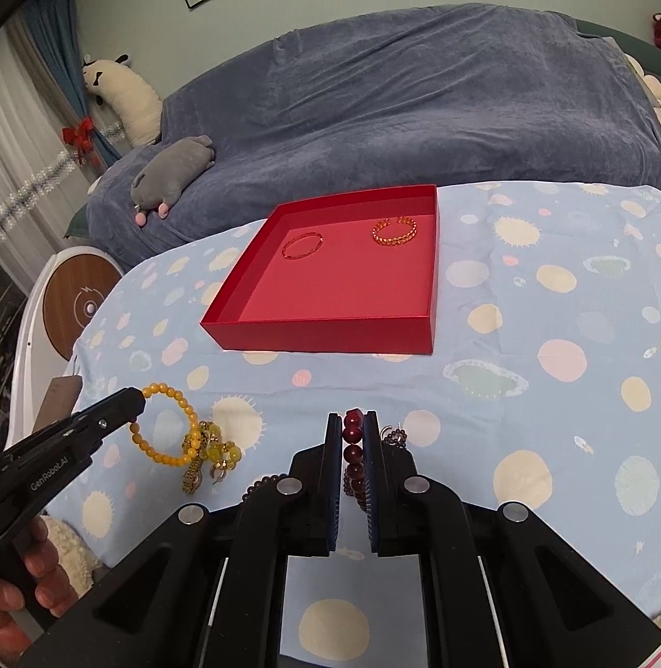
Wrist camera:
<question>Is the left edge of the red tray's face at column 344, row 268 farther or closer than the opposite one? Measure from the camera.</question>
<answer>Farther</answer>
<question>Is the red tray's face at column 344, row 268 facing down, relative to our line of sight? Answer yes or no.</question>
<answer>No</answer>
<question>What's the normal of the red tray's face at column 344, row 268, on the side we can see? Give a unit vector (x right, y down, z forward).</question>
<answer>[-0.31, -0.61, -0.73]</answer>
